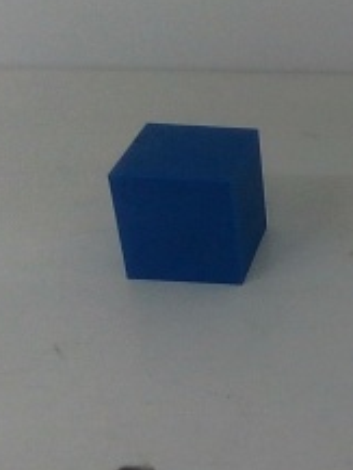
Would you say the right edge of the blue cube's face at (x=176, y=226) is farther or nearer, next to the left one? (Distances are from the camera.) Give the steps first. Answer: Normal (right, down, forward): (-0.23, 0.61, -0.76)
Result: nearer
